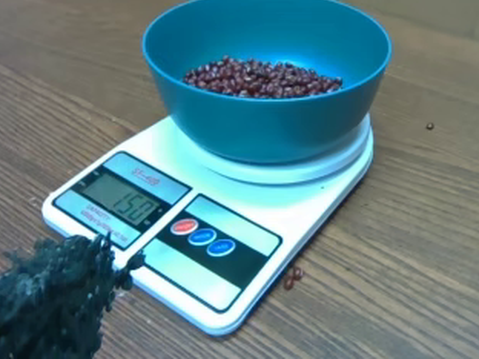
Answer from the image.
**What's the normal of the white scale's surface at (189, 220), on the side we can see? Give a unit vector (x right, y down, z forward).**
(-0.09, -0.68, -0.73)

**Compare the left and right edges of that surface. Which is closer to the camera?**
The right edge

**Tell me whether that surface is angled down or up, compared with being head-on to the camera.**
Up

